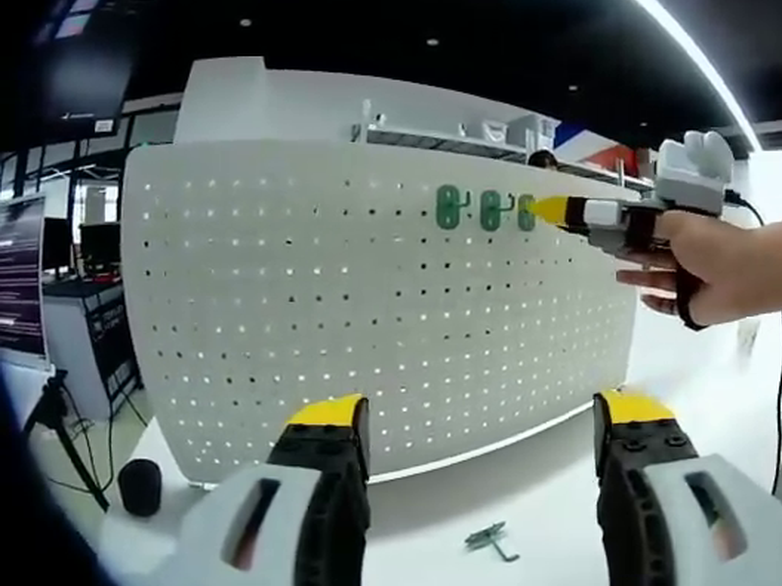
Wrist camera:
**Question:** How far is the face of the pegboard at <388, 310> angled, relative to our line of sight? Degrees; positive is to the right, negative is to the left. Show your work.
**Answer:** Normal (right, down, forward): x=0.26, y=0.18, z=-0.95
Result: 15

